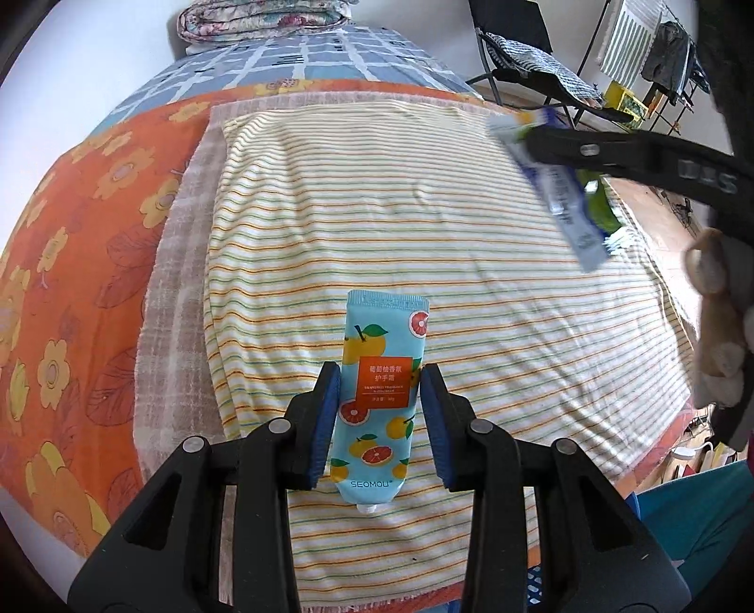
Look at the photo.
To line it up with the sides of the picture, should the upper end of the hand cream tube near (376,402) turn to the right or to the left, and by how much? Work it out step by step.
Ends: upper (388,292); lower (363,509)
Result: turn it left by 7°

